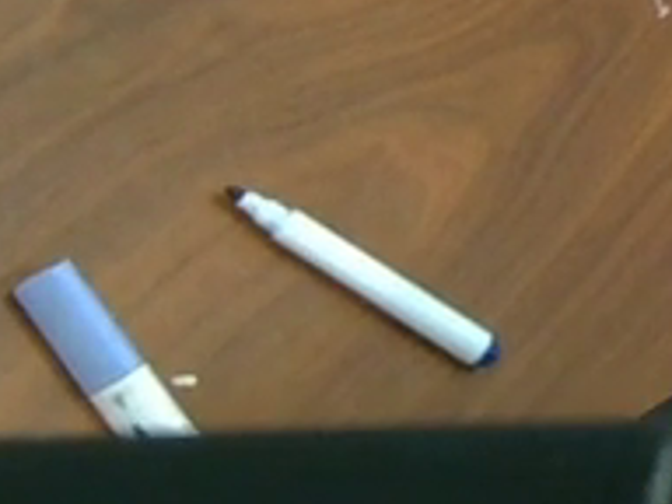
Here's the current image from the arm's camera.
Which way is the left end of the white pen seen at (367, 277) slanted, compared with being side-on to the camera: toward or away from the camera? toward
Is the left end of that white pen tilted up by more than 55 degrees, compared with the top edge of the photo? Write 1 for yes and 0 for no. 0
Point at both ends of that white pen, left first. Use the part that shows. (230, 189) and (496, 360)
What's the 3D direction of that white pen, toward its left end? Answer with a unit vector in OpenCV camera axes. (-0.78, -0.58, -0.25)
